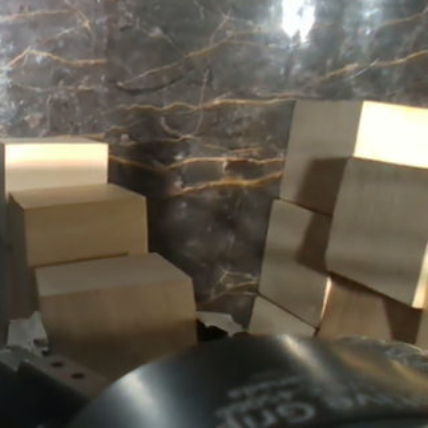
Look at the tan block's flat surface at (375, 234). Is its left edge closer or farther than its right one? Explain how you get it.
Normal (right, down, forward): x=-0.88, y=-0.11, z=-0.46
Result: farther
